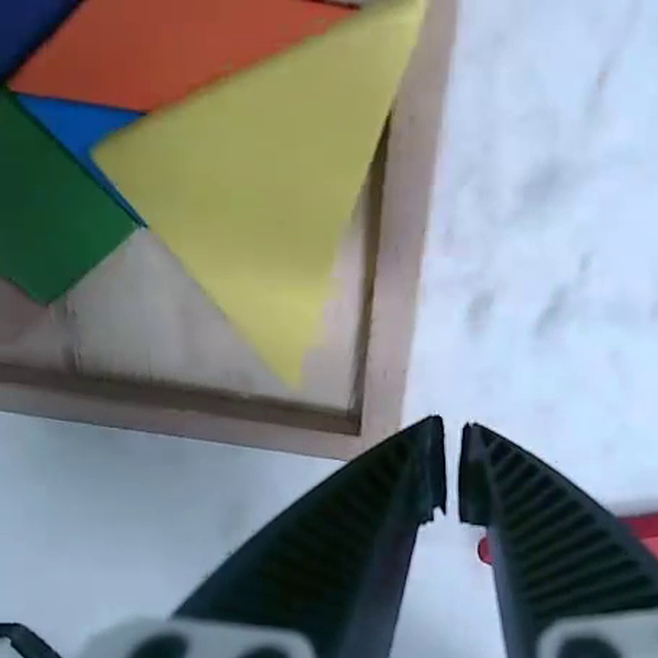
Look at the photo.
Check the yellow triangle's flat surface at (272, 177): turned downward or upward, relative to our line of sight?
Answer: Downward.
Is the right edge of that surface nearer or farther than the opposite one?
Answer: Nearer.
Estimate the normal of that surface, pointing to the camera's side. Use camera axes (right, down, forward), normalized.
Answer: [-0.16, 0.55, -0.82]
